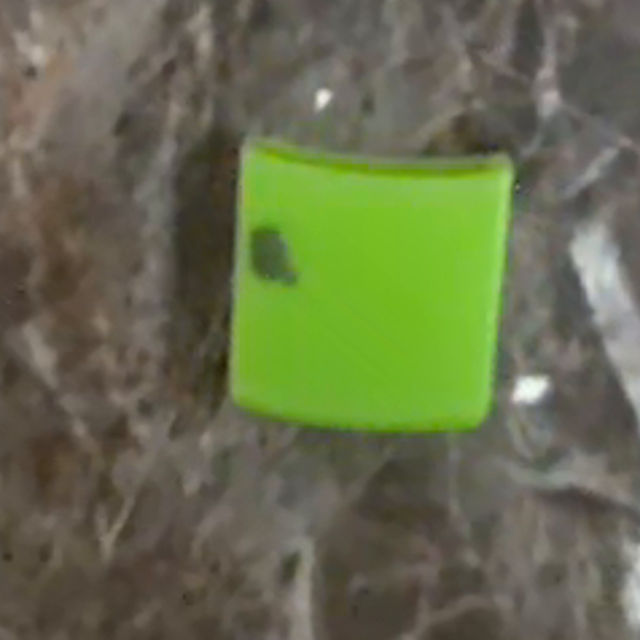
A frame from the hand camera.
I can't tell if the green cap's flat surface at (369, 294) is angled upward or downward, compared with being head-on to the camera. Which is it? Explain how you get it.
Normal (right, down, forward): [-0.02, 0.24, -0.97]
Result: Down
